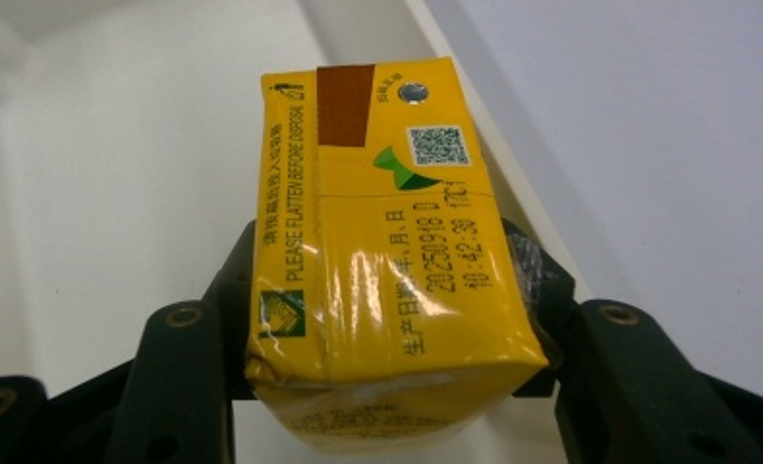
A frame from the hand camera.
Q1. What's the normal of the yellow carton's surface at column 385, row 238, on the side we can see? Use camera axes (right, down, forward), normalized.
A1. x=0.00, y=-0.46, z=-0.89

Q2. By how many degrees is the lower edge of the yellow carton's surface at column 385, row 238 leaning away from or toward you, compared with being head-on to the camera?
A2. Toward me by 27°.

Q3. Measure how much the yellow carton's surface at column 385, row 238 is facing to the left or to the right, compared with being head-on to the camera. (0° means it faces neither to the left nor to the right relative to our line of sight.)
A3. To the right by 1°.

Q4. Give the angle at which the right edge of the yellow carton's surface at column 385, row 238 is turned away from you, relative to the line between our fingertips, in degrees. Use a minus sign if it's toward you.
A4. -4

